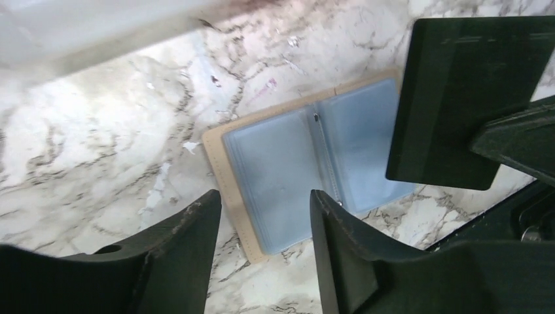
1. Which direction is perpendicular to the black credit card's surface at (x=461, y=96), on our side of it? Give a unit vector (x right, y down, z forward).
(-0.21, 0.51, -0.83)
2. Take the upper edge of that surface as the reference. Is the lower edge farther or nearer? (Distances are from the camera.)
farther
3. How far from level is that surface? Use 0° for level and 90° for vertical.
37°
